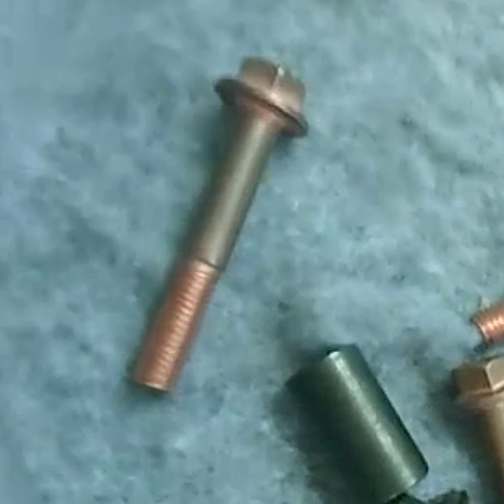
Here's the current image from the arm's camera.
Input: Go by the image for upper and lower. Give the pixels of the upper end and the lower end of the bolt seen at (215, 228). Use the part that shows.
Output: (280, 67) and (149, 387)
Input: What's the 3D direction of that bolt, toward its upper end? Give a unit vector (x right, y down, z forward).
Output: (0.38, -0.92, 0.09)
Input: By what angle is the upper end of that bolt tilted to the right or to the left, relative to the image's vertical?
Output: 22° right
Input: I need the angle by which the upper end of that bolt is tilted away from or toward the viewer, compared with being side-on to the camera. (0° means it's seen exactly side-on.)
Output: 6° away
